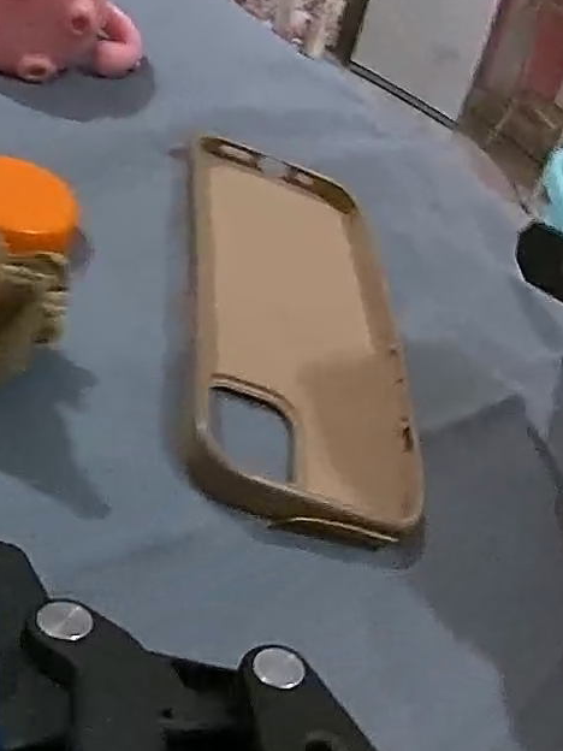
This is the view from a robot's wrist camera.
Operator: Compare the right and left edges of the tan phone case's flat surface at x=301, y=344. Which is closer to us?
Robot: Left.
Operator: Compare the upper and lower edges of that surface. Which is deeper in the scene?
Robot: Upper.
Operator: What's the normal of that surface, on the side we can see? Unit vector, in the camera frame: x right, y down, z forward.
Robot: (0.45, -0.62, -0.65)
